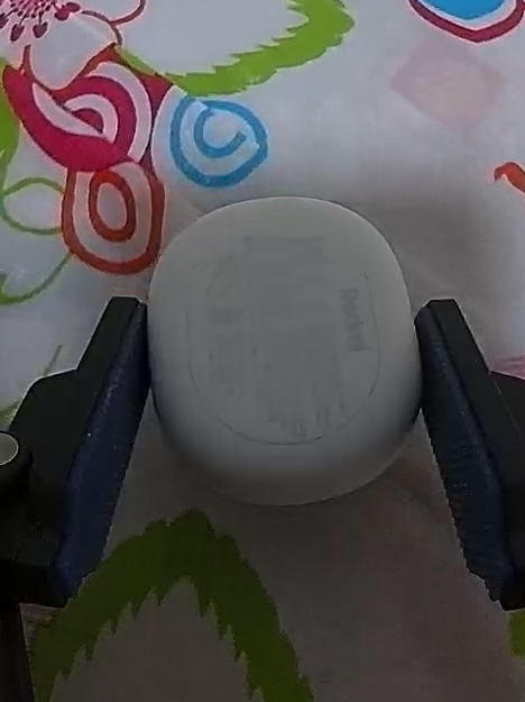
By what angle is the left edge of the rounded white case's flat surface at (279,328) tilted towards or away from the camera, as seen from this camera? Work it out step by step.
Normal (right, down, forward): (-0.07, -0.27, -0.96)
Result: 3 degrees away.
